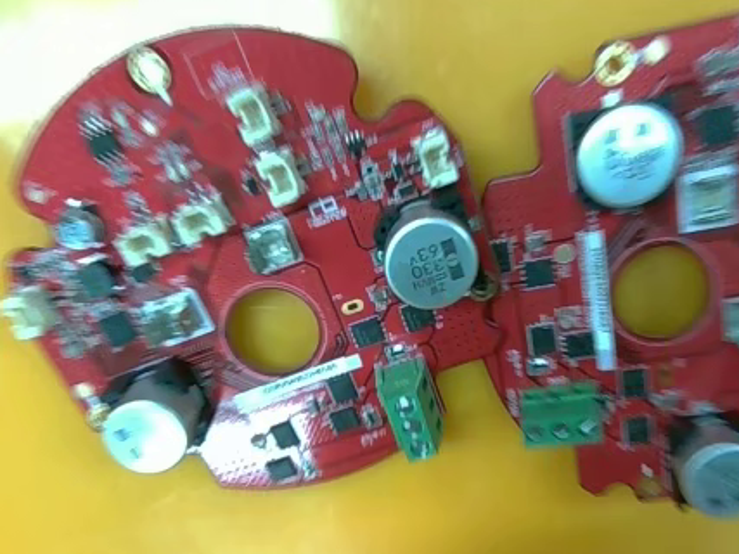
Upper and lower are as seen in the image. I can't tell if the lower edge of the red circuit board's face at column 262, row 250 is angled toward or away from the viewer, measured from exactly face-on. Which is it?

Away from the viewer.

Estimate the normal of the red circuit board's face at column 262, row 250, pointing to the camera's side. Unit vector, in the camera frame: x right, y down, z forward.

(0.00, 0.30, -0.95)

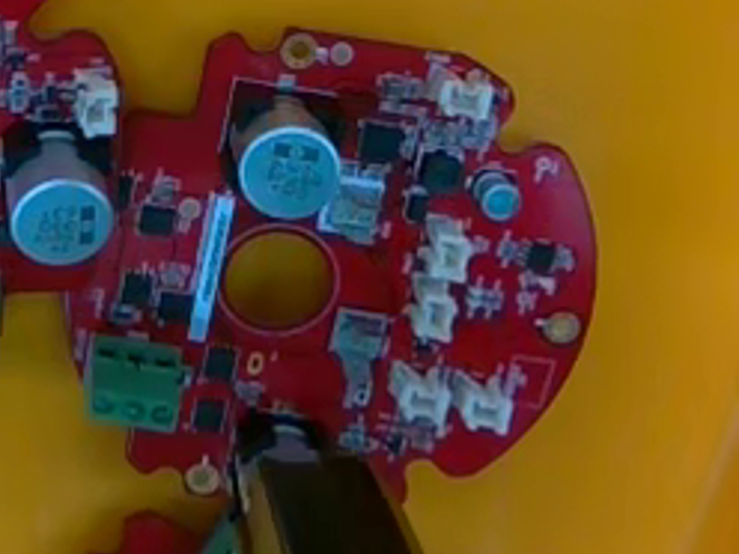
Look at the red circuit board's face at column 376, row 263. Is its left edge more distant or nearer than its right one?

Nearer.

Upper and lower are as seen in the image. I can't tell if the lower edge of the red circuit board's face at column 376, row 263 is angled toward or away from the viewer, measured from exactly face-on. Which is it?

Away from the viewer.

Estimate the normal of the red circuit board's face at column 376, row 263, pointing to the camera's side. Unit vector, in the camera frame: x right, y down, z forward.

(0.19, 0.48, -0.86)

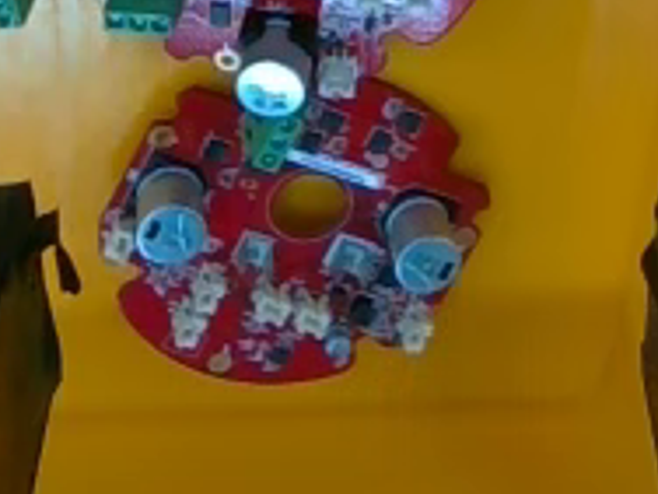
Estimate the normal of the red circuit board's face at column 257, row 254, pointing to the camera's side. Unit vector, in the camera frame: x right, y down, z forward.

(0.14, 0.61, -0.78)

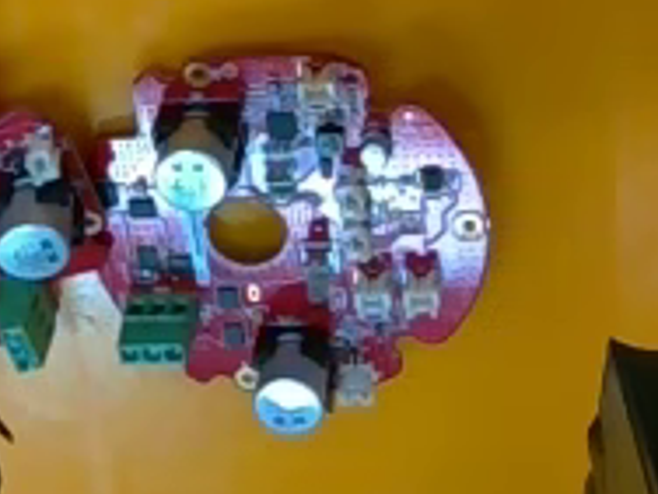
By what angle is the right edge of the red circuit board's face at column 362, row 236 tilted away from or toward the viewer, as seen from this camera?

6 degrees toward the viewer.

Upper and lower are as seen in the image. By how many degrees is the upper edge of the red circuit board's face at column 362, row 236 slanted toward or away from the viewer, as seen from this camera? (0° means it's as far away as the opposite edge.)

41 degrees toward the viewer.

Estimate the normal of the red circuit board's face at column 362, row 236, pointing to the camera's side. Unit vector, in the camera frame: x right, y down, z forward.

(-0.10, 0.66, -0.75)

